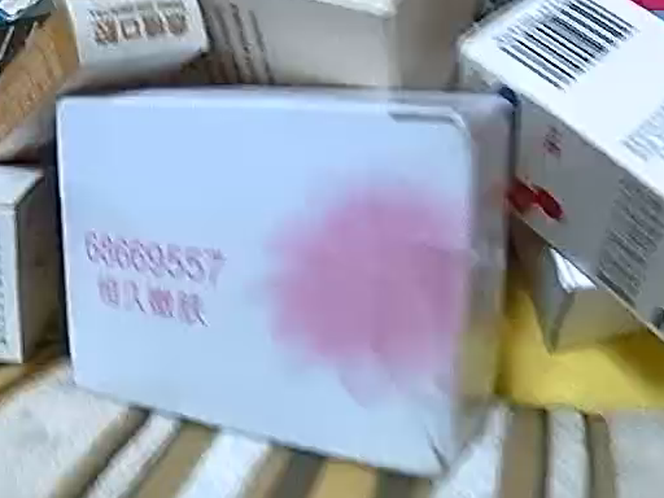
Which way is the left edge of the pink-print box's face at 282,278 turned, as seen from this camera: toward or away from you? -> away from me
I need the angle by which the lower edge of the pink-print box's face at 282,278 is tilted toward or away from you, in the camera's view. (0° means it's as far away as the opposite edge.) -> away from me by 10 degrees
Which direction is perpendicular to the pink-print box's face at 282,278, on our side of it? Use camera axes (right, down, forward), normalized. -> x=-0.33, y=0.13, z=-0.93
